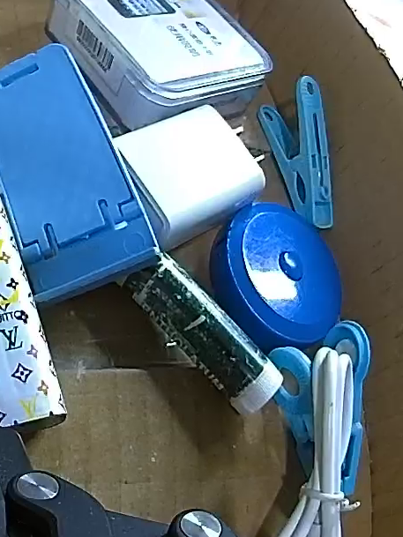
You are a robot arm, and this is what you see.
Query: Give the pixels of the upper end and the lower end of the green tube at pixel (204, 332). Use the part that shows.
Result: (137, 263) and (267, 402)
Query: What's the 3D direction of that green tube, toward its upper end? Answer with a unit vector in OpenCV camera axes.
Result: x=-0.73, y=-0.68, z=0.06
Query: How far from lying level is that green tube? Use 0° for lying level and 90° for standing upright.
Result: 6°
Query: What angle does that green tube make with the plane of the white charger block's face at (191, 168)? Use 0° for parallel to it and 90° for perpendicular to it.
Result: 6°
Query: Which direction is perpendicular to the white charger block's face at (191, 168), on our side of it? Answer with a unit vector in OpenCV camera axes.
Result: x=0.48, y=-0.42, z=-0.77
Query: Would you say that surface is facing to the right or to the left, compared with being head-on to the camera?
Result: to the right
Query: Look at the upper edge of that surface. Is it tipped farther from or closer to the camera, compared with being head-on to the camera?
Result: farther from the camera
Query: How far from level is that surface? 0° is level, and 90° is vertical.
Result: 3°
